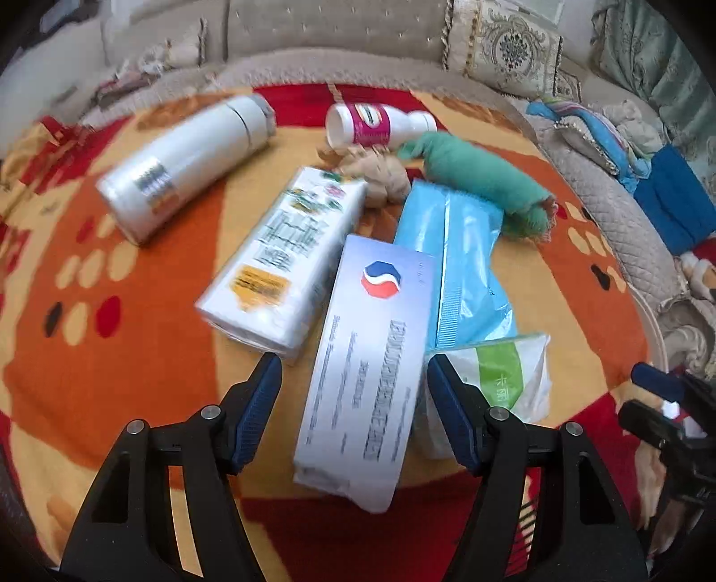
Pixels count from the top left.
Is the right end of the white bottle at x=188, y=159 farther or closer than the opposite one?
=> Farther.
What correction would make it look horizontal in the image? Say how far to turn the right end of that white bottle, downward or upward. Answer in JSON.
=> {"turn": "down", "degrees": 38}
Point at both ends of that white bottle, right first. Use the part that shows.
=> x=270, y=105 and x=117, y=226
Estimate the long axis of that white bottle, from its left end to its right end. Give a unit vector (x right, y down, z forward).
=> (0.46, -0.76, 0.46)
